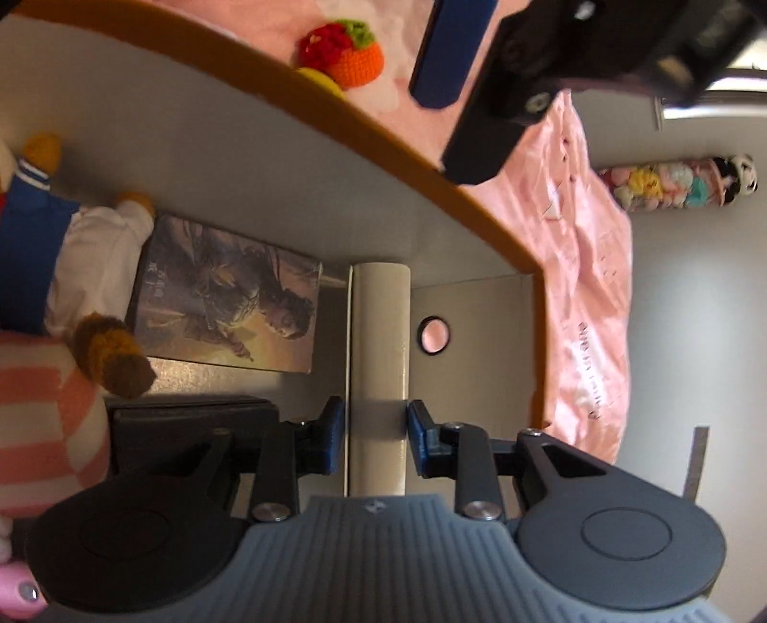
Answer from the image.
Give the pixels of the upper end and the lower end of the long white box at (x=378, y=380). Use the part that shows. (x=385, y=262) and (x=372, y=497)
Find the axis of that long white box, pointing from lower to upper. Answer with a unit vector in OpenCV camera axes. [0.05, -0.97, 0.24]
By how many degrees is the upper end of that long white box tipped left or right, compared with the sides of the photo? Right by 3 degrees
